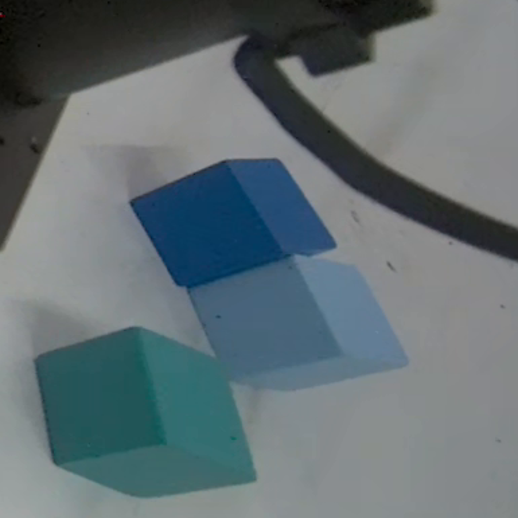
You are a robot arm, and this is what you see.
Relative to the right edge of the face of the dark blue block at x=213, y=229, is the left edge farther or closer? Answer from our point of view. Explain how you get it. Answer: Normal (right, down, forward): (-0.40, 0.07, -0.91)
Result: farther
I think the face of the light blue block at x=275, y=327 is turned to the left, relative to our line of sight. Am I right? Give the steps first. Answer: Normal (right, down, forward): (-0.48, -0.04, -0.88)
Result: yes
